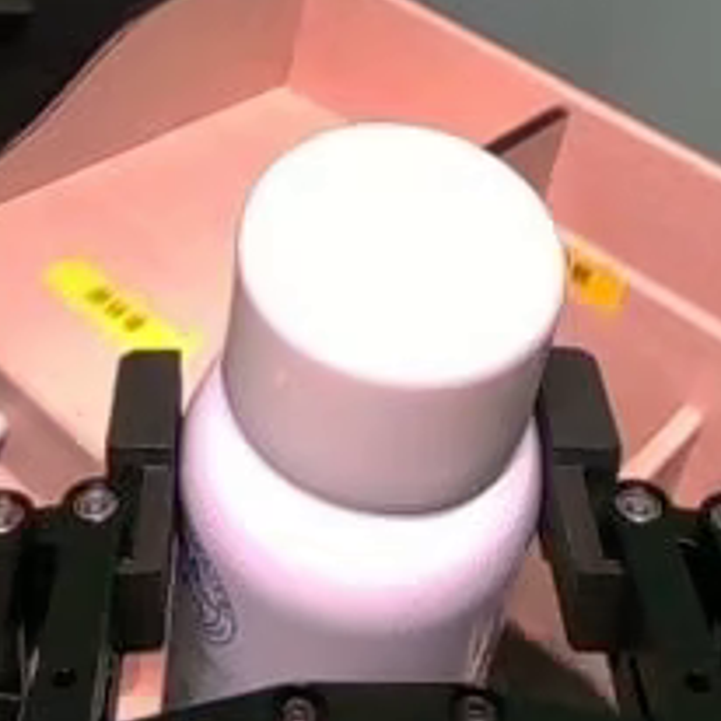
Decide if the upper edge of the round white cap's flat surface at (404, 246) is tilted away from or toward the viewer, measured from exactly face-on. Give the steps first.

Normal (right, down, forward): x=0.10, y=-0.63, z=-0.77
Result: Away.

